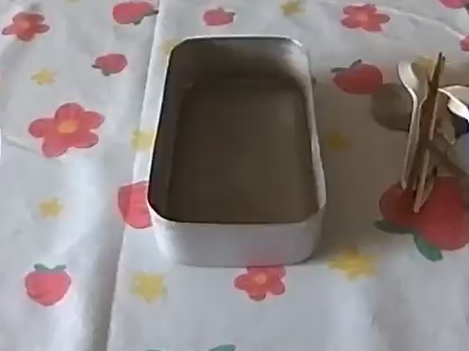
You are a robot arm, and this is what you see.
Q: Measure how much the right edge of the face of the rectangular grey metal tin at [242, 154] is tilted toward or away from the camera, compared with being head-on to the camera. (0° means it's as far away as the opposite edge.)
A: 2° toward
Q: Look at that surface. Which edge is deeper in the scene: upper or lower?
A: upper
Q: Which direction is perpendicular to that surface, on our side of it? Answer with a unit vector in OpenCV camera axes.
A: (-0.03, -0.64, -0.77)
